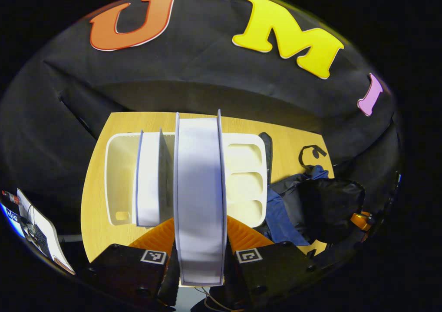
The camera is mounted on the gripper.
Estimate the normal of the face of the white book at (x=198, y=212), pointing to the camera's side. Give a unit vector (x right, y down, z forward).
(0.12, -0.36, -0.93)
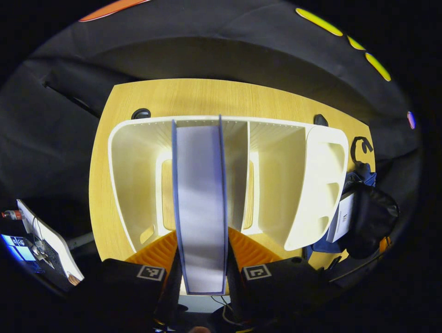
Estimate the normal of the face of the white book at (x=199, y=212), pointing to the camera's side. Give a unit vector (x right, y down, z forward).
(0.10, -0.15, -0.98)
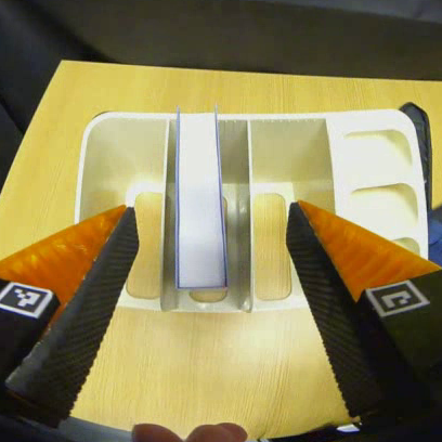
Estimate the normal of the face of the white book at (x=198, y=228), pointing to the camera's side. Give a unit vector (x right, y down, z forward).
(0.08, -0.31, -0.95)
